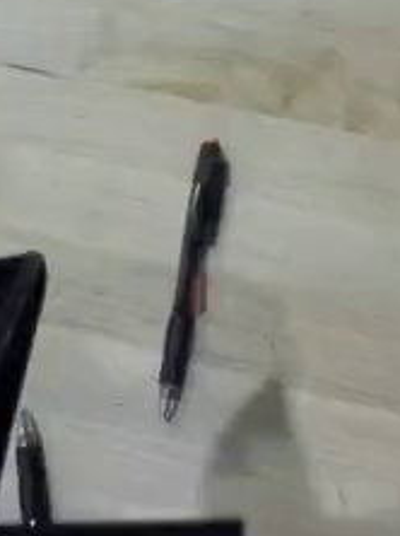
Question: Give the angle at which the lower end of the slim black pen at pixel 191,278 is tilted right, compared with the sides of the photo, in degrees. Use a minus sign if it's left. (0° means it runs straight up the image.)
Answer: -11

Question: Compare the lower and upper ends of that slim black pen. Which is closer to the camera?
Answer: the lower end

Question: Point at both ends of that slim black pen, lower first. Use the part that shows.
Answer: 164,420 and 218,141

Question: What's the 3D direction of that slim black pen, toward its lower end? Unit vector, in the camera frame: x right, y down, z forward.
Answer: (-0.18, 0.96, -0.21)

